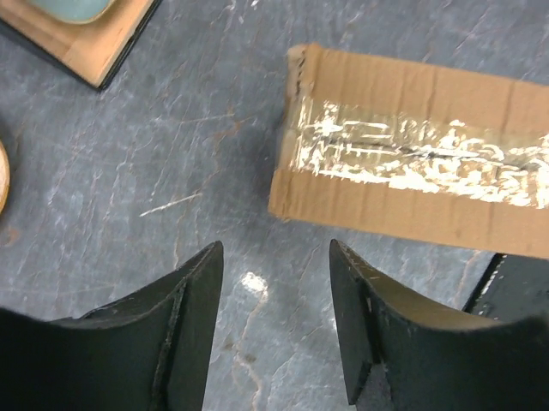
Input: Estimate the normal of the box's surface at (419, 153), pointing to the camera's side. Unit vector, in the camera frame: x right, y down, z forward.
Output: (-0.01, -0.03, -1.00)
